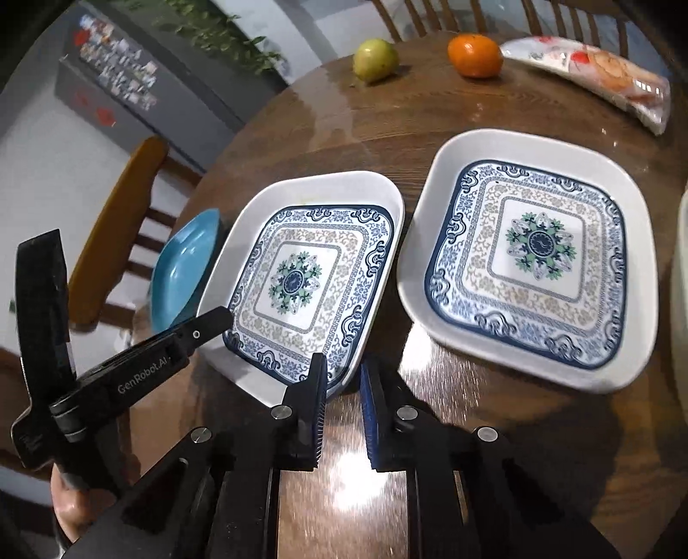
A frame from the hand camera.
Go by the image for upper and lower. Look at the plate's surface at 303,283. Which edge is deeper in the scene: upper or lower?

the upper edge

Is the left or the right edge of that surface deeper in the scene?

the left edge

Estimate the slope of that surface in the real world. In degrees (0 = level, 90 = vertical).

3 degrees

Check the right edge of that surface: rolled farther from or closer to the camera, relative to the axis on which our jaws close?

closer to the camera

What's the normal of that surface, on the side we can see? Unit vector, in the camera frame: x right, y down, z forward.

[-0.46, -0.36, -0.81]

